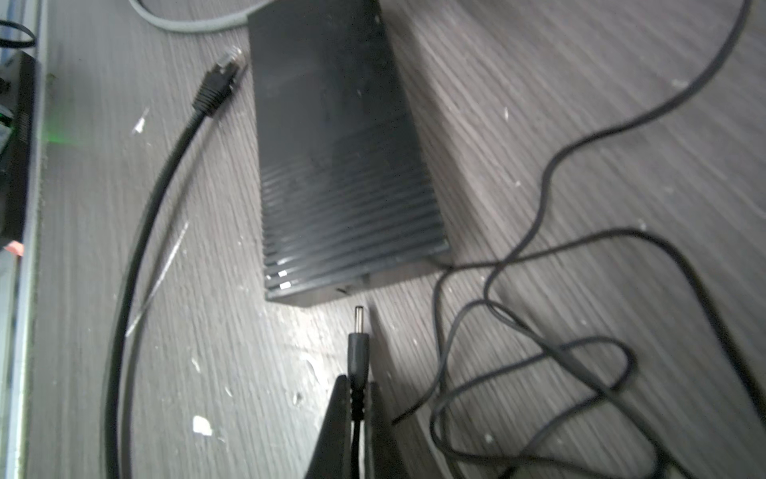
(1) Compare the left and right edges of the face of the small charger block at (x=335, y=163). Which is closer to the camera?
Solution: the right edge
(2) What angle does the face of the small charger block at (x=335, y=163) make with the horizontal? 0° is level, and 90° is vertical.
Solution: 0 deg
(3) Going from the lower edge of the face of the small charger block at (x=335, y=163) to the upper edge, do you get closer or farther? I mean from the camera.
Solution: farther
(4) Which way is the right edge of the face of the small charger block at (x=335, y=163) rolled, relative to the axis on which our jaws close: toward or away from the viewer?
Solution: toward the viewer
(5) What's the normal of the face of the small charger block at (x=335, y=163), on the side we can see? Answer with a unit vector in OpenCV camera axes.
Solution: x=-0.24, y=-0.26, z=-0.94
